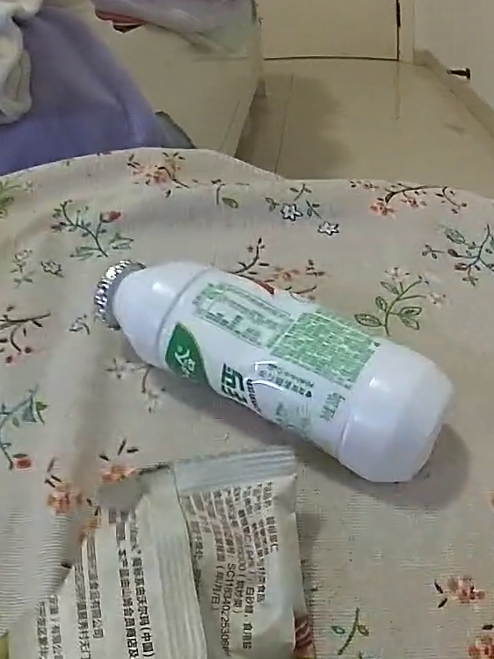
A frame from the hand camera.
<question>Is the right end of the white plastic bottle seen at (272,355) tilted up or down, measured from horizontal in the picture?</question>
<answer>Down.</answer>
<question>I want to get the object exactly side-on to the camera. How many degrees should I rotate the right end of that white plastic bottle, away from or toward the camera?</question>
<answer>Turn it away from the camera by 24 degrees.</answer>
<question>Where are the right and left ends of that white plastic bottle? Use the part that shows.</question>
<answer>(435,446) and (99,281)</answer>
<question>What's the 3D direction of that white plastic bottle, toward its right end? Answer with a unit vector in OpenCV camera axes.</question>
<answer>(0.82, 0.38, -0.42)</answer>
